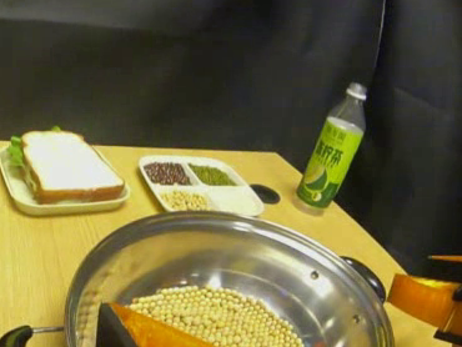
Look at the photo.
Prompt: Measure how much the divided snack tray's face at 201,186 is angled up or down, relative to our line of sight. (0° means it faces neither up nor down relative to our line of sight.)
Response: 59 degrees up

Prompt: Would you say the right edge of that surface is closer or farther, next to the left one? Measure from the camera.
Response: Farther

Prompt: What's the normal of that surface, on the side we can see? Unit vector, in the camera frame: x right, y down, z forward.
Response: [0.30, -0.84, -0.44]

